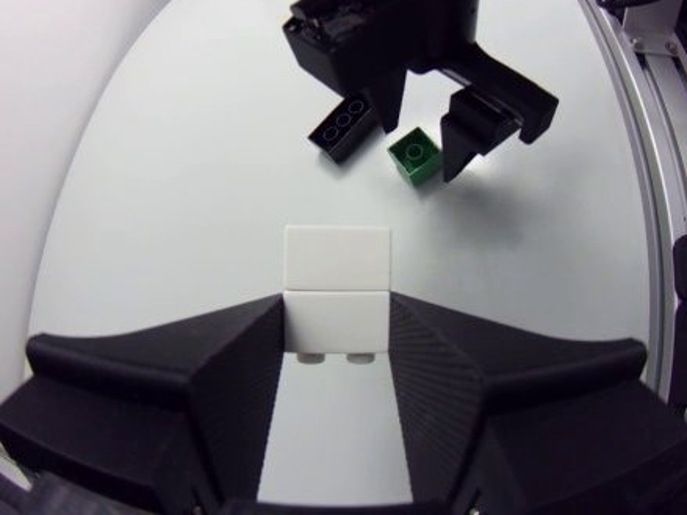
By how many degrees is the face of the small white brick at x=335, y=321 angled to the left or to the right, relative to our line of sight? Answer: 0°
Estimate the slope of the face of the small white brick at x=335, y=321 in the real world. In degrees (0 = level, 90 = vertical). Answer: 28°
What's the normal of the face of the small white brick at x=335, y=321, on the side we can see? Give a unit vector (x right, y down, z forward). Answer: [0.02, 0.02, -1.00]
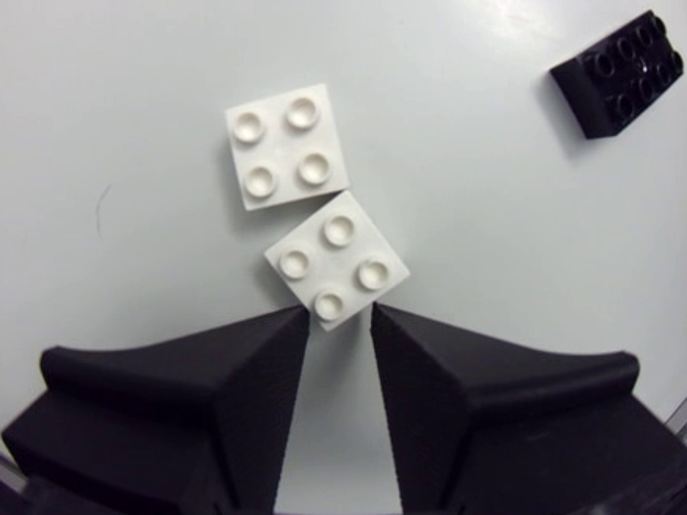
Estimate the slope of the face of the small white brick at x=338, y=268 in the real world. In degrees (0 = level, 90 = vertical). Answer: 0°
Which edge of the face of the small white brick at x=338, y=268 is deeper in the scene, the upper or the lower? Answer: lower
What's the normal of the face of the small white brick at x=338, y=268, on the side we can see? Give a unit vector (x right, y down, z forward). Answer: [-0.04, 0.22, -0.97]
